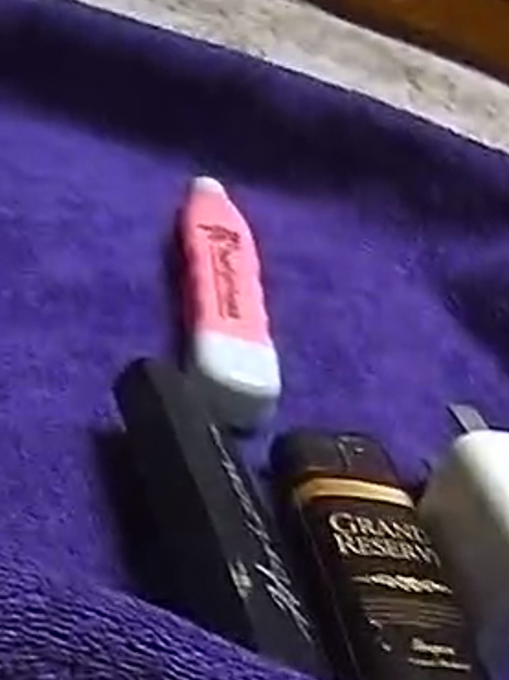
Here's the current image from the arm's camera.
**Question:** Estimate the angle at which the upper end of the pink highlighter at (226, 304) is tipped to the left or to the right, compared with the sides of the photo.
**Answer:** 11 degrees to the left.

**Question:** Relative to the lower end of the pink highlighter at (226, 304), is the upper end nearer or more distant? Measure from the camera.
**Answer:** More distant.

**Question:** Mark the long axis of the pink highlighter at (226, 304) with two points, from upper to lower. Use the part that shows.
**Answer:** (199, 177) and (248, 432)

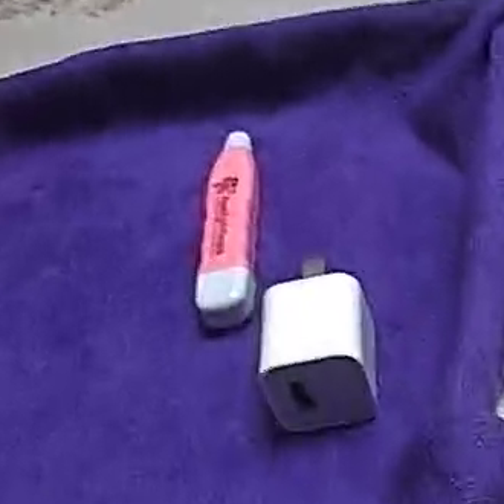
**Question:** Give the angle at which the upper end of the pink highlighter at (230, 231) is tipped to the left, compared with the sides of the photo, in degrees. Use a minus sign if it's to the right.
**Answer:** -6

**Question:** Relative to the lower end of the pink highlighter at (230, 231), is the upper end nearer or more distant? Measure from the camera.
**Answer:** More distant.

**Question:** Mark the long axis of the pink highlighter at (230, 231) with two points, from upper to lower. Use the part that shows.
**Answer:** (241, 132) and (221, 331)

